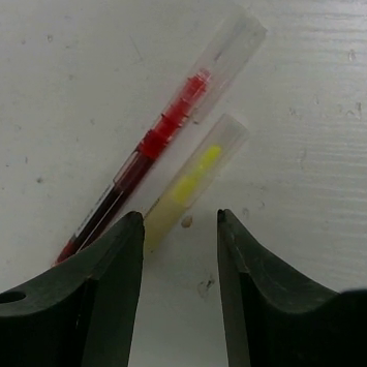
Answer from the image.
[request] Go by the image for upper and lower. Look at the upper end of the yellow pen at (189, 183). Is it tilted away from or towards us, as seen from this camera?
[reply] towards us
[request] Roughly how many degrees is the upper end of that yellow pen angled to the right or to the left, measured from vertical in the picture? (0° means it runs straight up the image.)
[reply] 38° to the right
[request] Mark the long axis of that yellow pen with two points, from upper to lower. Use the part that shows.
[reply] (237, 121) and (140, 247)
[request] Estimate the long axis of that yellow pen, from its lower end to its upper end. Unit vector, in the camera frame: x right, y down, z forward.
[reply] (0.59, -0.77, -0.26)
